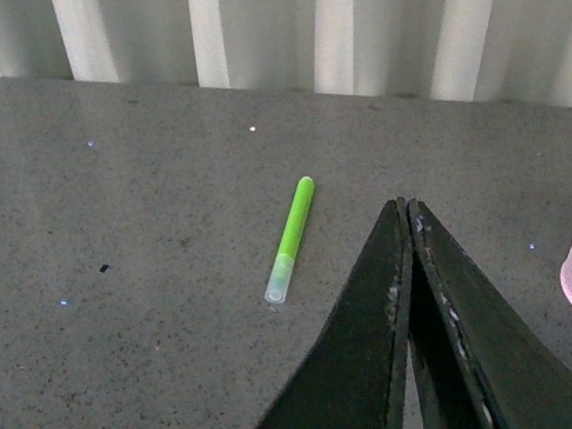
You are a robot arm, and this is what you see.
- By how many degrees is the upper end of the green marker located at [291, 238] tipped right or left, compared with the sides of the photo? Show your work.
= Ends: upper [309, 177]; lower [273, 303]
Result: Right by 16°
